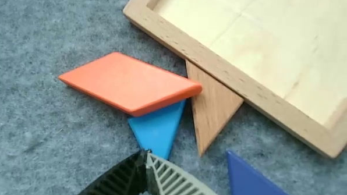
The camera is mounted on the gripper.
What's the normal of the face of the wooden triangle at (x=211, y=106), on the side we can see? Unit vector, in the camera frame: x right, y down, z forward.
[-0.12, -0.16, -0.98]

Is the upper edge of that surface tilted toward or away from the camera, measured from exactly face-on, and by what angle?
away from the camera by 7 degrees

